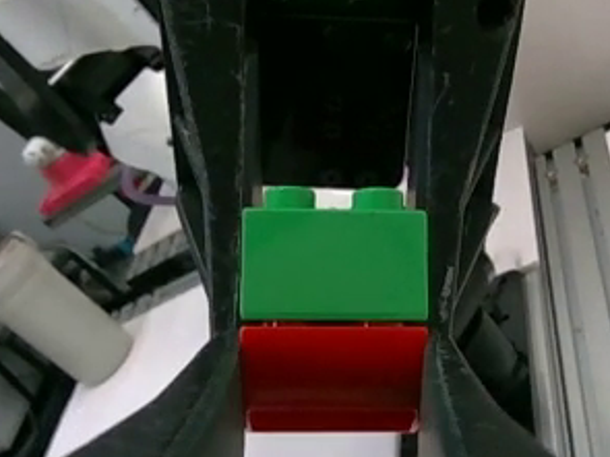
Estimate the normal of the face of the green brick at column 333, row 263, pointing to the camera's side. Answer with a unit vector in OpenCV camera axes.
x=-0.04, y=-0.21, z=-0.98

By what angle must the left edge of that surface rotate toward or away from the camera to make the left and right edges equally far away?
0°

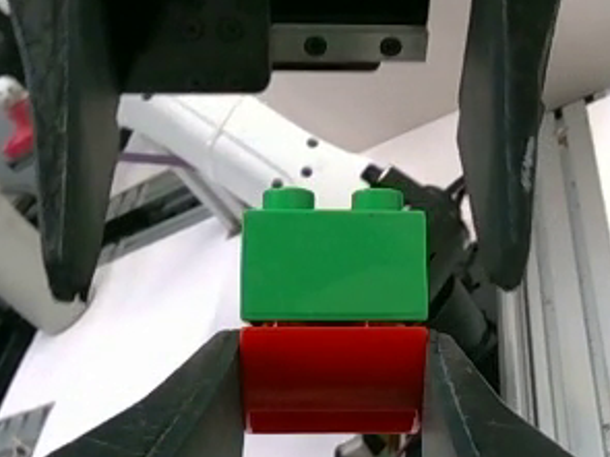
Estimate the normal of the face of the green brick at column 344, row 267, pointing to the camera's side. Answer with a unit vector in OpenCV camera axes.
x=-0.01, y=-0.08, z=-1.00

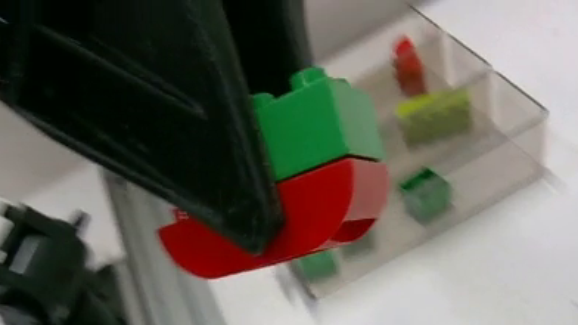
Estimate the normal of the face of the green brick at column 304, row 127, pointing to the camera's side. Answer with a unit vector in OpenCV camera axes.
x=-0.35, y=-0.09, z=-0.93

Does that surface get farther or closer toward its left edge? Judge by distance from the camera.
farther

